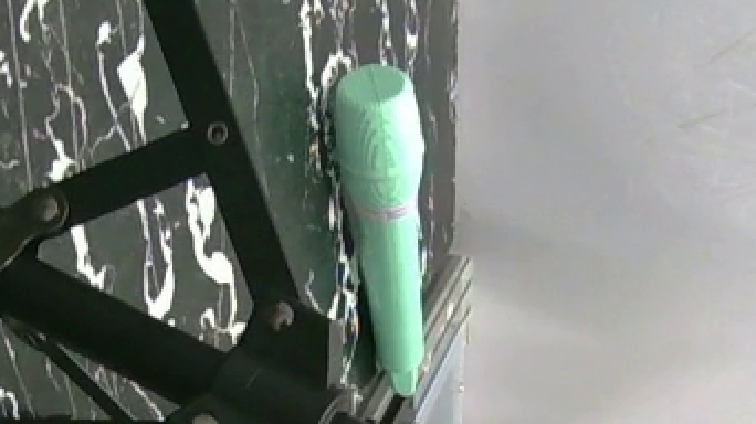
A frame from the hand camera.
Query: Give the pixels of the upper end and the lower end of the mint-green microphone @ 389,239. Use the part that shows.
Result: 371,65 and 405,396
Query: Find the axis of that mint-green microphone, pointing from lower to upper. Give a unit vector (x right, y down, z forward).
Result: (-0.08, -0.73, -0.67)
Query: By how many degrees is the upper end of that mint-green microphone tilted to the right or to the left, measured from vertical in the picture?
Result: left by 6°
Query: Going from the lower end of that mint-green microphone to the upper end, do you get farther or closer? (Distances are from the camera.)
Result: closer
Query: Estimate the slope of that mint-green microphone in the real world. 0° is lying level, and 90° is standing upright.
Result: 3°
